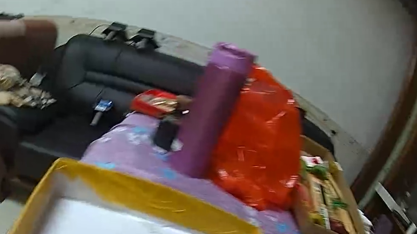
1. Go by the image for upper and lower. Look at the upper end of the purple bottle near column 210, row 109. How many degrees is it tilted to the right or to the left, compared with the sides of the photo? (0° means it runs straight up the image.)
Right by 22 degrees.
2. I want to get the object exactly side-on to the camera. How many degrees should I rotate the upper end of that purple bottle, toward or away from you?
Turn it away from me by 2 degrees.
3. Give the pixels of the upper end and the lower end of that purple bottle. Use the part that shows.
column 235, row 45 and column 182, row 173
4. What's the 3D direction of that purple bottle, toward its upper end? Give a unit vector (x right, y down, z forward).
x=0.40, y=-0.91, z=-0.06
